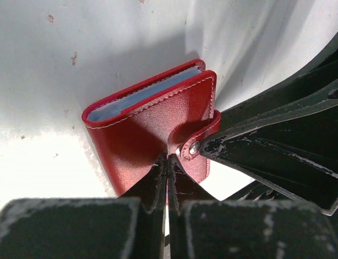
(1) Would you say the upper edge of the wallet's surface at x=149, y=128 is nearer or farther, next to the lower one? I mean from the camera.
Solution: nearer
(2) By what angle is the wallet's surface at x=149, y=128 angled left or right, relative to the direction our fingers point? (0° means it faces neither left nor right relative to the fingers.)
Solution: 34° right
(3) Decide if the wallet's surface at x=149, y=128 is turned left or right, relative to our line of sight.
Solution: right
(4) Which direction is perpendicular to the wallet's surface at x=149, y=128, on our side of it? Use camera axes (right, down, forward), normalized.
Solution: (0.55, 0.51, -0.66)
